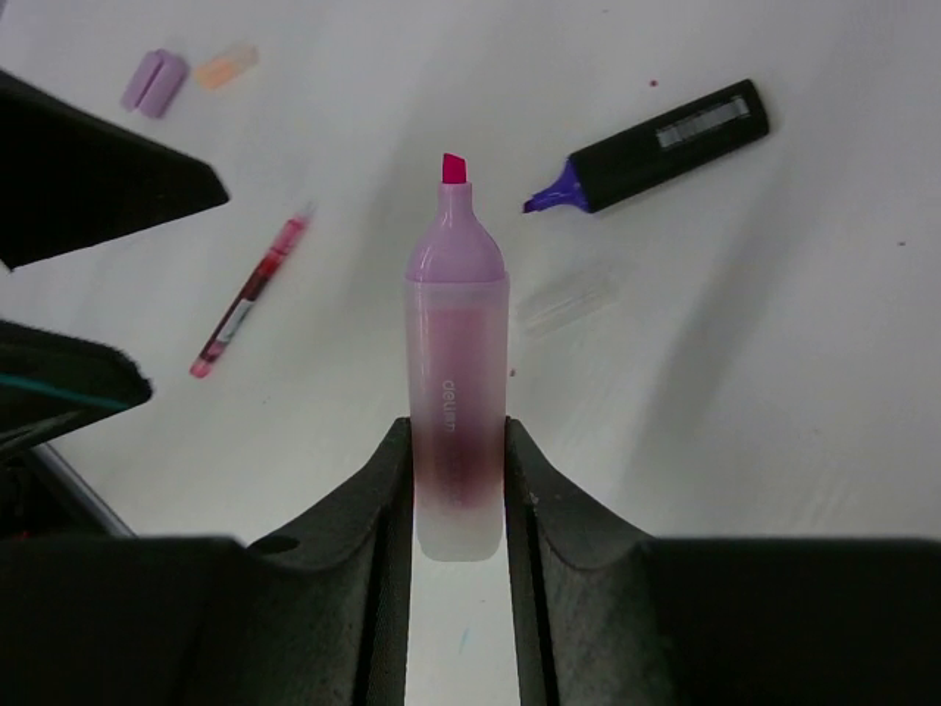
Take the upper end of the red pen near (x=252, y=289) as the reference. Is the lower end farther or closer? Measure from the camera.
farther

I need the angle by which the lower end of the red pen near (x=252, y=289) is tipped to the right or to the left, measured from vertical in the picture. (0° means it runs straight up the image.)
34 degrees to the left

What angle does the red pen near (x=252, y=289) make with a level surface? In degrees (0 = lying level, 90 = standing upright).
1 degree

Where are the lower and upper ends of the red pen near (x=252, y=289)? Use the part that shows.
(x=195, y=376) and (x=309, y=205)

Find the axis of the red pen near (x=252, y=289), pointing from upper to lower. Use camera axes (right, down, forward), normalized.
x=-0.61, y=0.76, z=0.21

